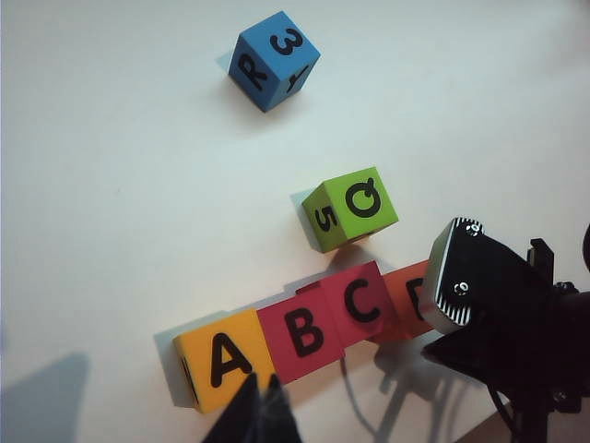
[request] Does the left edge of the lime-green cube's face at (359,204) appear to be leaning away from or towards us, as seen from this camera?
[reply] towards
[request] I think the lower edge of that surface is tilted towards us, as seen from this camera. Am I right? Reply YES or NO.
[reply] YES
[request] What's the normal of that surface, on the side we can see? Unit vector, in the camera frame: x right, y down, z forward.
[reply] x=0.33, y=-0.28, z=-0.90
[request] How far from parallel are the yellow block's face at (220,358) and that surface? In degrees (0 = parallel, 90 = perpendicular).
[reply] 0°
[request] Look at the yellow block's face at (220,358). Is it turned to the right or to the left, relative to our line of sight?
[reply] right
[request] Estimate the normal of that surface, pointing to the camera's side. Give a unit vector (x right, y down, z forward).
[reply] x=0.33, y=-0.28, z=-0.90
